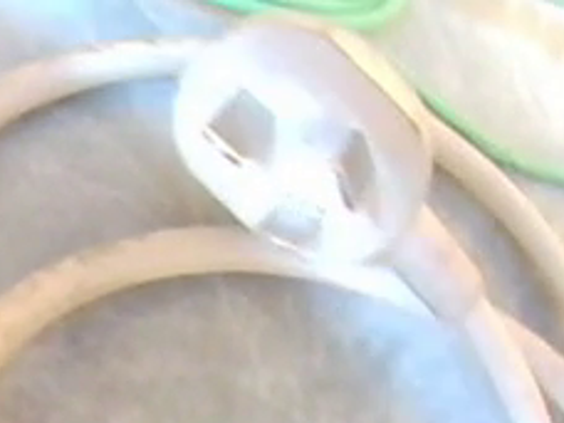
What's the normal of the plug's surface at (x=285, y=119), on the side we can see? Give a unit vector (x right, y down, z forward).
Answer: (-0.19, -0.01, -0.98)
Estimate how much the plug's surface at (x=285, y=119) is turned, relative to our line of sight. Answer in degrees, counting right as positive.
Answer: -10
